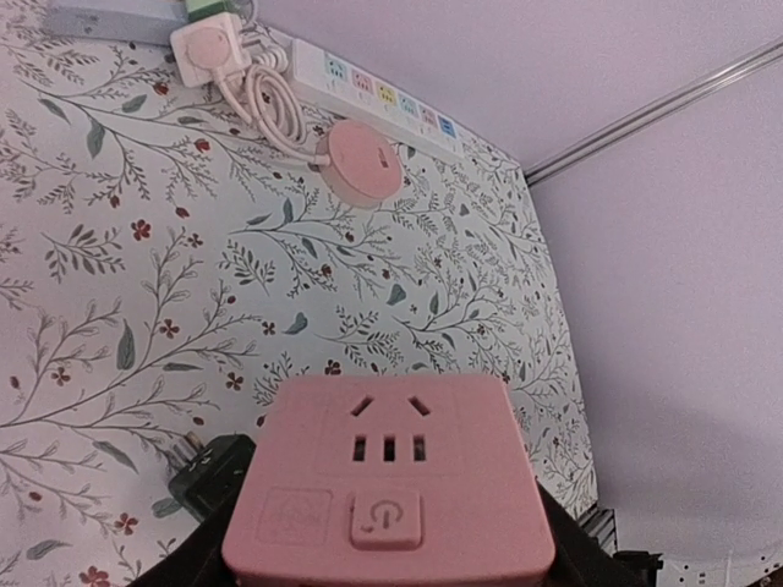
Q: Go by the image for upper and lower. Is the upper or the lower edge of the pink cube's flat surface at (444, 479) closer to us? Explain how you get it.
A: Normal (right, down, forward): (0.03, -0.88, -0.48)
Result: Lower.
